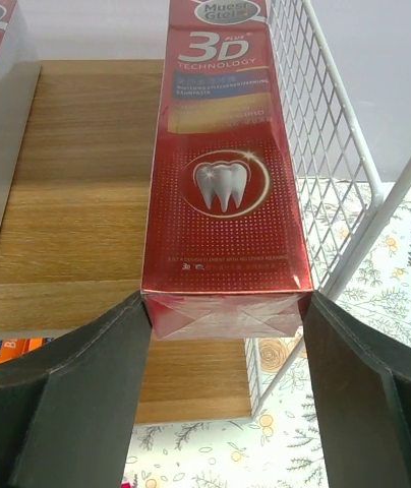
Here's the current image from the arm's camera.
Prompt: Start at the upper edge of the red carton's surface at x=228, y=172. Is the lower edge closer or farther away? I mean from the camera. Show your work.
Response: Normal (right, down, forward): [0.00, -0.55, -0.83]
Result: closer

